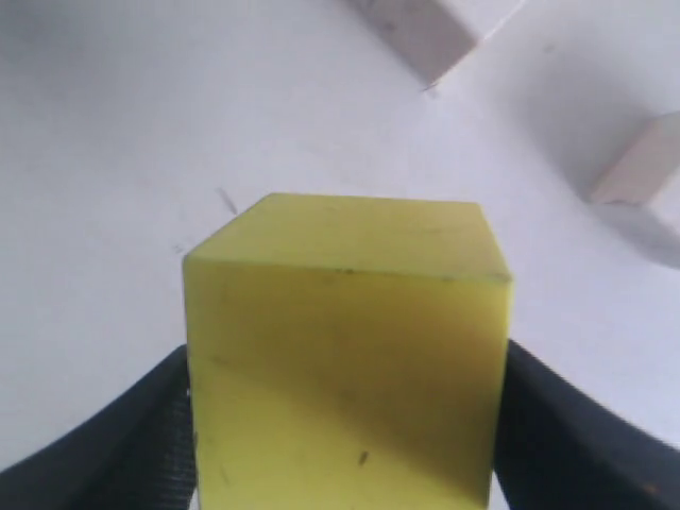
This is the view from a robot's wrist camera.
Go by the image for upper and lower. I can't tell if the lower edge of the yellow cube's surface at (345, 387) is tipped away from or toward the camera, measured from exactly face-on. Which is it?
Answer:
away
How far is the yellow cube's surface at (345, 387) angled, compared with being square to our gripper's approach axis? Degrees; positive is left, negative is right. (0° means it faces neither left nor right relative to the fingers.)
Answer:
8
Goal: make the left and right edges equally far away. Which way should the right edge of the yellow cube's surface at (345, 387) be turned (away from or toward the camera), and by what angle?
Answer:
turn it 7° away from the camera
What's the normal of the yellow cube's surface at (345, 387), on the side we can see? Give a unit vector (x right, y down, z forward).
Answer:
x=-0.11, y=0.31, z=-0.94
